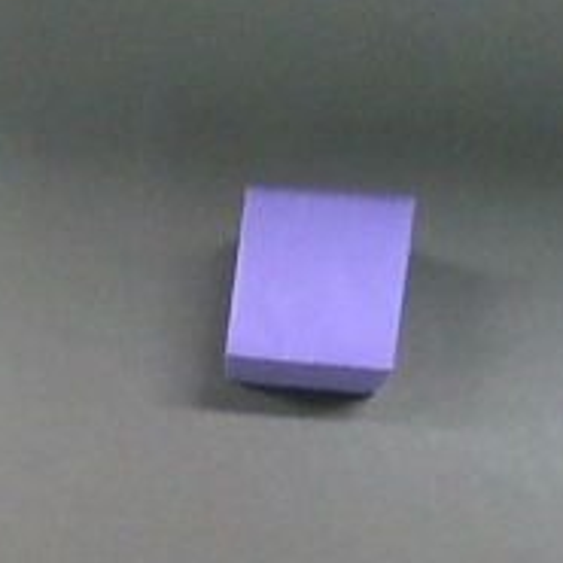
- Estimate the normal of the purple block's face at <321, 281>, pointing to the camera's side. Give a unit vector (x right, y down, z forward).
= [0.03, -0.22, -0.98]
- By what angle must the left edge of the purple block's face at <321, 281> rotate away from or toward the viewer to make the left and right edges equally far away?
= Turn it 3 degrees away from the viewer
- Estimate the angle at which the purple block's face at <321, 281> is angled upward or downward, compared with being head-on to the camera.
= 13 degrees up
